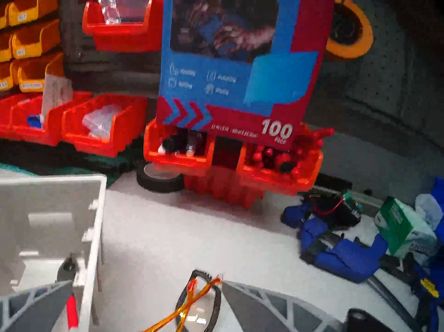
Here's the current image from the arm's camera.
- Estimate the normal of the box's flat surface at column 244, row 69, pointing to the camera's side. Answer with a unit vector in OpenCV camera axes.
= x=-0.09, y=0.47, z=-0.88
